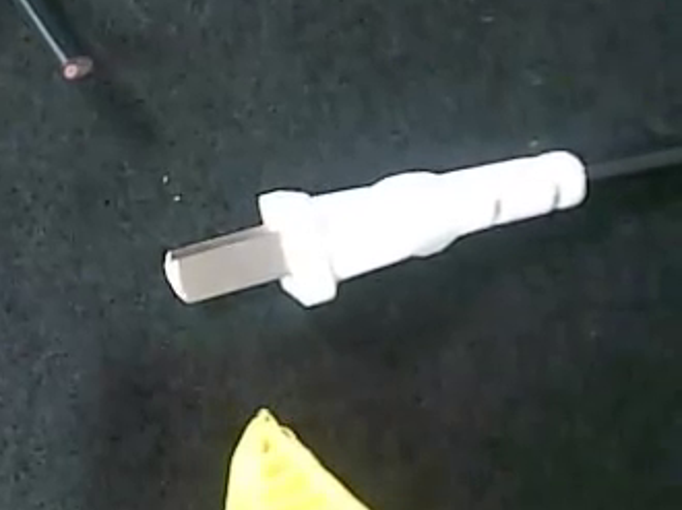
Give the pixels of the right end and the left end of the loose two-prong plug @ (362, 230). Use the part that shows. (589, 170) and (167, 282)
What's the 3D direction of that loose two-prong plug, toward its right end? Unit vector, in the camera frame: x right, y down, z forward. [0.95, -0.26, 0.18]
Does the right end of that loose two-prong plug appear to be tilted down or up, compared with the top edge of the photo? up
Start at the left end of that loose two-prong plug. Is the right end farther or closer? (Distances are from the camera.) farther
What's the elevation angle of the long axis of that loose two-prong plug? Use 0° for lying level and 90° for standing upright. 8°
